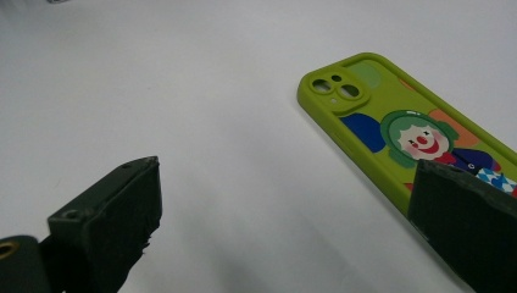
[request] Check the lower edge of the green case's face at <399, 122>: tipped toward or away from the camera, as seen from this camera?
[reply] toward the camera
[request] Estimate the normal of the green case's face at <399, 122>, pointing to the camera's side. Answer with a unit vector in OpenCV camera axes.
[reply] [0.02, -0.57, -0.82]
